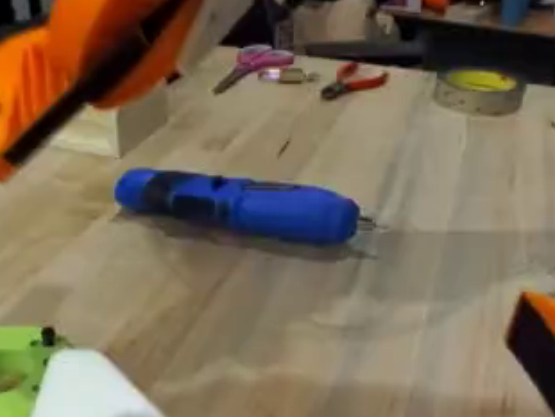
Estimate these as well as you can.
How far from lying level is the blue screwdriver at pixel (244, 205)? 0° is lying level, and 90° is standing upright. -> 1°
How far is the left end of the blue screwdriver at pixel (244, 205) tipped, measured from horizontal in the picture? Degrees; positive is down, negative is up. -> -10
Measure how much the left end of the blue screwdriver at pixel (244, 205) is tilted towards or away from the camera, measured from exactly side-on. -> away by 17°
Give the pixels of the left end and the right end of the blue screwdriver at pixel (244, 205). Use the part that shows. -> (116, 183) and (375, 228)
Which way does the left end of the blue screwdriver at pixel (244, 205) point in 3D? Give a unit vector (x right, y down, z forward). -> [-0.96, -0.17, 0.24]
